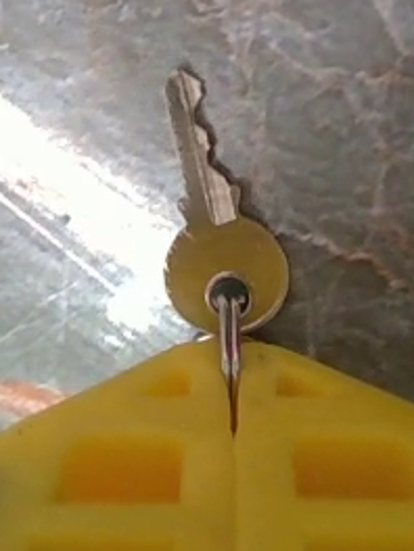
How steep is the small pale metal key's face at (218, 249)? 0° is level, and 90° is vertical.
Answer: 4 degrees.
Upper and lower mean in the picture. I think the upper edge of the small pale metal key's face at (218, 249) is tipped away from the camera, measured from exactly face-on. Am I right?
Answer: Nope.
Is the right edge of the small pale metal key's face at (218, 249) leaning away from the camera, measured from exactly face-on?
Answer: Nope.
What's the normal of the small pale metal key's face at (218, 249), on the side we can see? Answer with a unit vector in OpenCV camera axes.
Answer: (-0.33, 0.31, -0.89)
